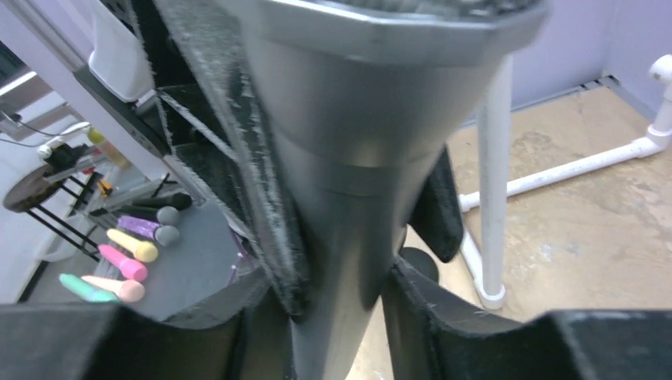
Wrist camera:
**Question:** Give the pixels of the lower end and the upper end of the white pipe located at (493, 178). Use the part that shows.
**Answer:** (491, 295) and (495, 57)

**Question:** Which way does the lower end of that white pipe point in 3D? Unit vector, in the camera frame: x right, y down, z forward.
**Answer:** [0.31, 0.65, 0.69]

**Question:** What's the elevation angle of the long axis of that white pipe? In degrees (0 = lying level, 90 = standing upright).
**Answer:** 89°

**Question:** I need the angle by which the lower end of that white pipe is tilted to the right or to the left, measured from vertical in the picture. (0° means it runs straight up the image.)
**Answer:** To the left by 1°

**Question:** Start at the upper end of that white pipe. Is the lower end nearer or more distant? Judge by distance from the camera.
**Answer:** More distant

